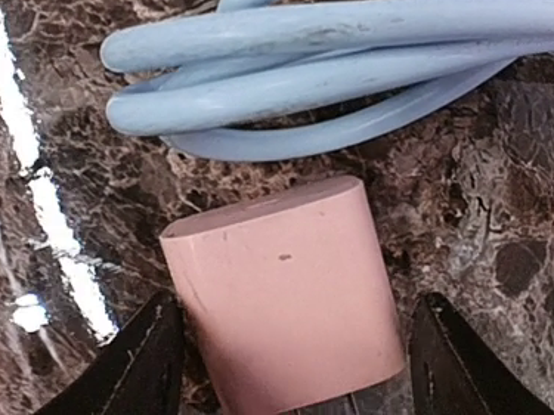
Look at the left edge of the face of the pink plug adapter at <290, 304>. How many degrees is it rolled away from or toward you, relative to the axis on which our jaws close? Toward me by 3°
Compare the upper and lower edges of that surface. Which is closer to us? The upper edge
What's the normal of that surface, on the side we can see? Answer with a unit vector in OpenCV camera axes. [0.00, 0.16, -0.99]
